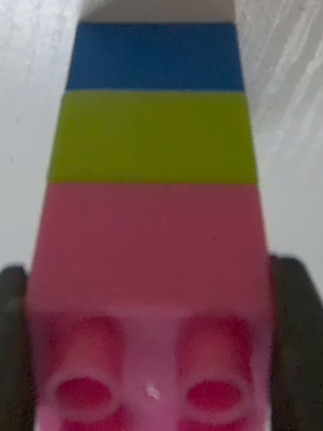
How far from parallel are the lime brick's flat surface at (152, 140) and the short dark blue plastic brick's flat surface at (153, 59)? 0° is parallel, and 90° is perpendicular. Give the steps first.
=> Normal (right, down, forward): [0.04, -0.67, -0.74]
Other normal: [0.03, -0.74, -0.67]
Result: 6°
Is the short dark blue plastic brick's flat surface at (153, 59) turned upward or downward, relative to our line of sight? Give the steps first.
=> Normal (right, down, forward): [0.03, -0.74, -0.67]
Result: up
